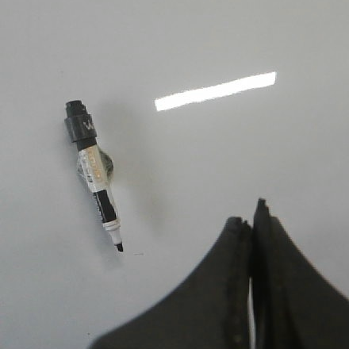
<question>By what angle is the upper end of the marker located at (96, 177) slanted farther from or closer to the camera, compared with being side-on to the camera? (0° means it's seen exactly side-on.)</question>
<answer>Closer by 2 degrees</answer>
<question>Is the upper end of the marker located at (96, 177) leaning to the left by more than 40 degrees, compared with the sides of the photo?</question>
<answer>No</answer>
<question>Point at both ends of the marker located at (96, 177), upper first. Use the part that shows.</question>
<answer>(72, 101) and (120, 251)</answer>
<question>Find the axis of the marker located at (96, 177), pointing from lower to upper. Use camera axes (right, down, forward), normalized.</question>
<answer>(-0.29, -0.95, -0.09)</answer>
